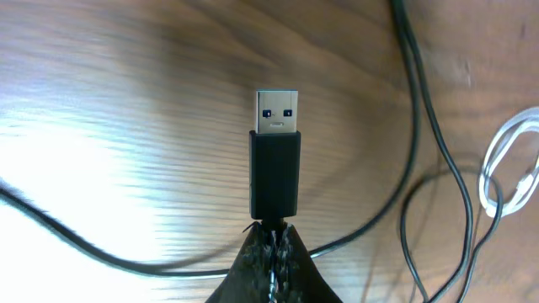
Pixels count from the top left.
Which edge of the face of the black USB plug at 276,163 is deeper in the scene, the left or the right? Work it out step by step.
Normal (right, down, forward): [0.22, 0.12, -0.97]
Result: Right.
